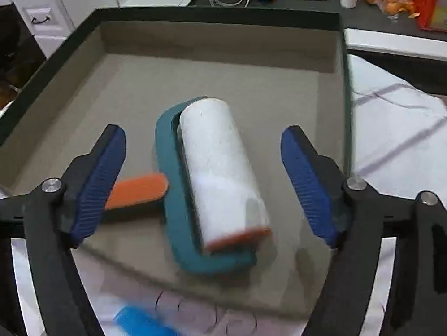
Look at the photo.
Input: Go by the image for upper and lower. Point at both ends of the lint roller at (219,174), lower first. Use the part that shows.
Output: (235,247) and (203,99)
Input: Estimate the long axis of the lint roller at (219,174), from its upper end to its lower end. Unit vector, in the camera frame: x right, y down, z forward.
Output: [0.20, 0.88, -0.44]
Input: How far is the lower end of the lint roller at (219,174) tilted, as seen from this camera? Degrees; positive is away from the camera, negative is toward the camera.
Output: -27
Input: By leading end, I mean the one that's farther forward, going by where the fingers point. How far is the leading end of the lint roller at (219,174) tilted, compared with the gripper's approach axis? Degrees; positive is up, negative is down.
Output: 26
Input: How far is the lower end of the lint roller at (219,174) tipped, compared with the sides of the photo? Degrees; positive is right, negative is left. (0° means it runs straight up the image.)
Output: 12
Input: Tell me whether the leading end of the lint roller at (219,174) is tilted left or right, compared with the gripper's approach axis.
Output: Left
